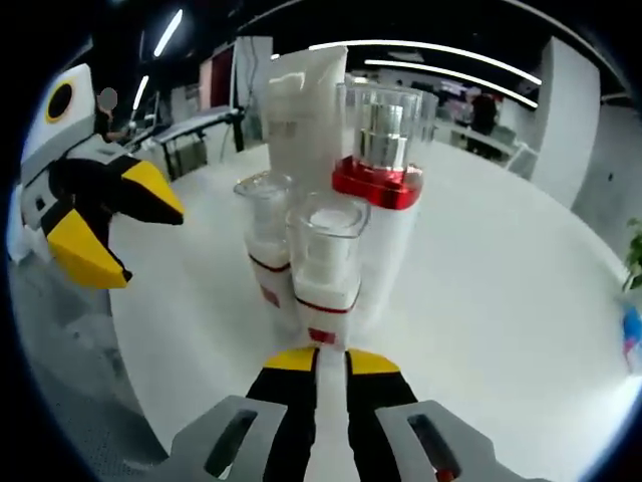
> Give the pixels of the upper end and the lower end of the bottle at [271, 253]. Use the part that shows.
[260, 172] and [288, 333]
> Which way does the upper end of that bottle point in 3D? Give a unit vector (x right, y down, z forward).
x=-0.01, y=-0.85, z=-0.52
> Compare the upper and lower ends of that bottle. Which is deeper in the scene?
the lower end
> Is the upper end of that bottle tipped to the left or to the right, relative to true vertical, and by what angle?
to the right by 3 deg
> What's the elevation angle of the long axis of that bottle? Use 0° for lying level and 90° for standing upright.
82 deg
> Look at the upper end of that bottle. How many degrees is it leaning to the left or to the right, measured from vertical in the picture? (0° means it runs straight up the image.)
to the left by 10 deg
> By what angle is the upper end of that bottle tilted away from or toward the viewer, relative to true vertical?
away from the viewer by 8 deg
